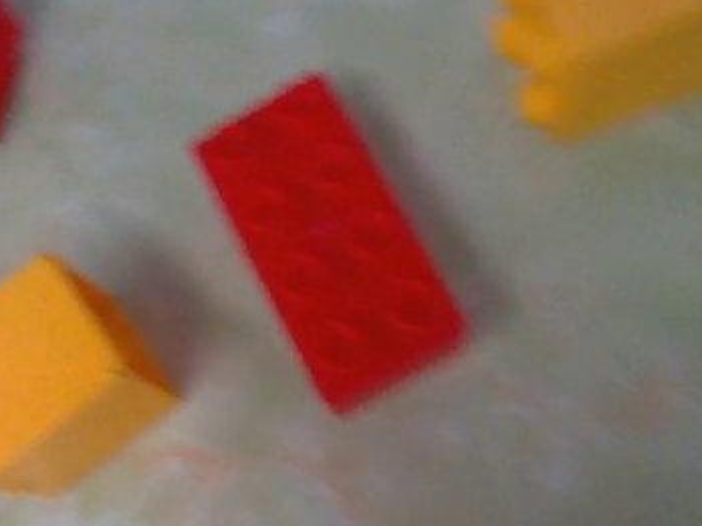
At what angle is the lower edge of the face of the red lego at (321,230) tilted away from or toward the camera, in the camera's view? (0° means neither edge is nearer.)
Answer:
toward by 22 degrees
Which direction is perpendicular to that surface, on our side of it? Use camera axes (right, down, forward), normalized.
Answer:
[-0.13, -0.34, -0.93]
